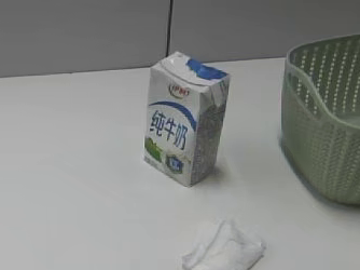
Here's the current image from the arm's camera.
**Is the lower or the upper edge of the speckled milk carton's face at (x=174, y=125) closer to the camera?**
the upper edge

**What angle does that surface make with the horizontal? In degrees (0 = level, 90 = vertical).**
84 deg

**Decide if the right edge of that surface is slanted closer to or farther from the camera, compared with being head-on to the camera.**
closer to the camera

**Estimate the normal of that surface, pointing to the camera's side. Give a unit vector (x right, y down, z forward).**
x=-0.68, y=0.46, z=-0.58

